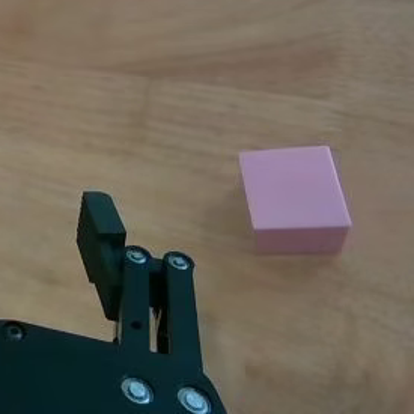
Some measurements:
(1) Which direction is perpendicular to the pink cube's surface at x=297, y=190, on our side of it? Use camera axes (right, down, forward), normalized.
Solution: (-0.05, -0.34, -0.94)
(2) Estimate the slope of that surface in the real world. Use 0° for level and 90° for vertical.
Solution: 1 deg
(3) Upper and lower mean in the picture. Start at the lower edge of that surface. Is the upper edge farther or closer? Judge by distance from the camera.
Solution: farther
